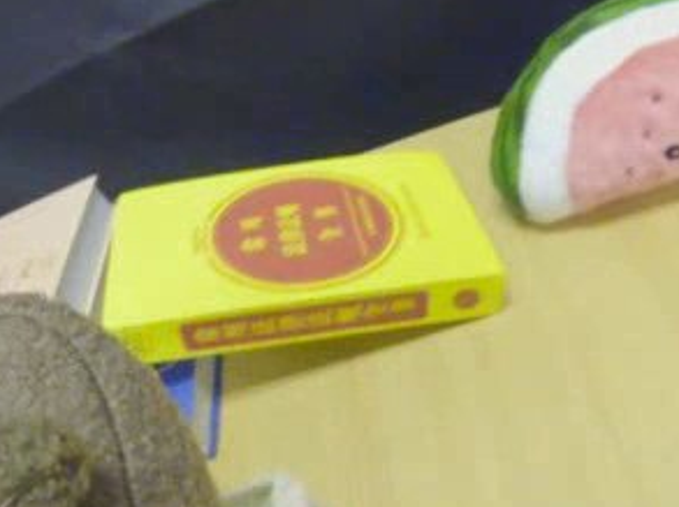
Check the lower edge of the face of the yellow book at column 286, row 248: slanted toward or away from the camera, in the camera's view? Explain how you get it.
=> Normal (right, down, forward): x=-0.06, y=-0.75, z=-0.65
Result: toward
